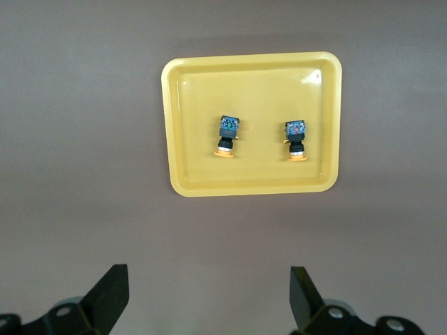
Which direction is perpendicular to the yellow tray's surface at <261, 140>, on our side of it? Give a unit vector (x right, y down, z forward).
[-0.03, 0.20, -0.98]
